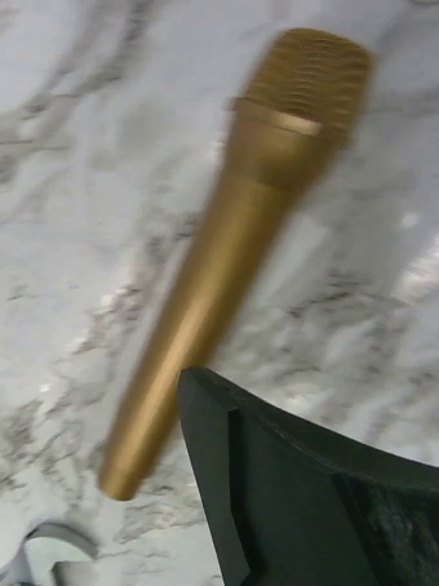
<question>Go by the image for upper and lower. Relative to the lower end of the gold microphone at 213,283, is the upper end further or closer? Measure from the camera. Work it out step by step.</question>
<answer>Ends: upper 337,35; lower 106,494
Axis, lower to upper (right, down, forward): x=0.42, y=-0.85, z=-0.32
Result: closer</answer>
